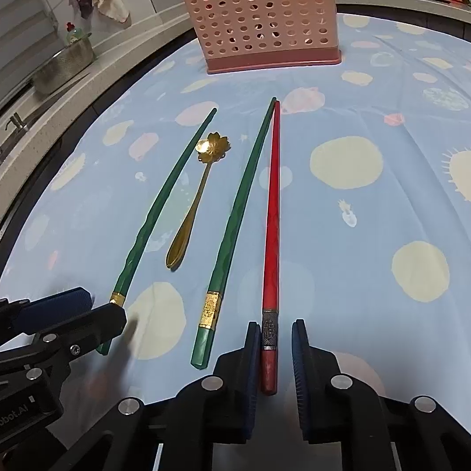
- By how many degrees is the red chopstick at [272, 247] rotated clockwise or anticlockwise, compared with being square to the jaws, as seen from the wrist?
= clockwise by 1°
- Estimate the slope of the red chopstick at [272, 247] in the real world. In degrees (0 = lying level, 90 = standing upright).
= 1°
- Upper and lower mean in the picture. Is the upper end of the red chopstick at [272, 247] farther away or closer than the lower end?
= farther away
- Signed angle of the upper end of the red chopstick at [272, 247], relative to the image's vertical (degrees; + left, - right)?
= -2
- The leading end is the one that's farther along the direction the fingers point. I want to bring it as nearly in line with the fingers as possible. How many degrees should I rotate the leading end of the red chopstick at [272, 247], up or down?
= turn it down by 46°
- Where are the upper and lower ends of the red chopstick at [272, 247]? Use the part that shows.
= [277, 101] and [268, 395]
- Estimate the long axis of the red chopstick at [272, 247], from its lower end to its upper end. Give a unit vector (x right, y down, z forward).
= x=0.10, y=-0.82, z=0.56
